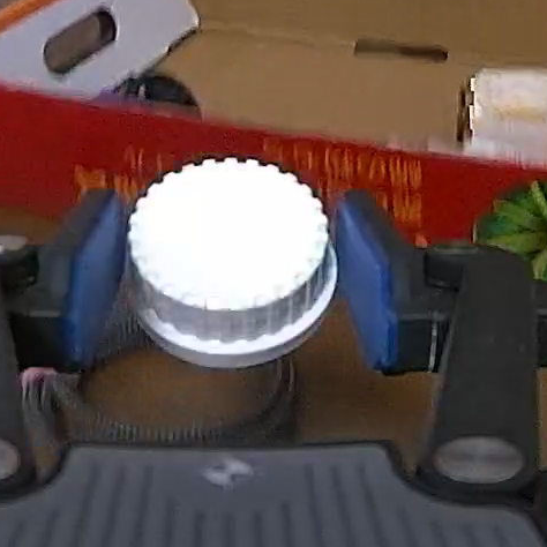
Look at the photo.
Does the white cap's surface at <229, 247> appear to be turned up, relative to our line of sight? yes
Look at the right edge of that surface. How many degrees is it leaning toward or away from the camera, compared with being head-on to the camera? toward by 2°
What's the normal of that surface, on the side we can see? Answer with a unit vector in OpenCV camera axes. [0.01, -0.55, -0.83]
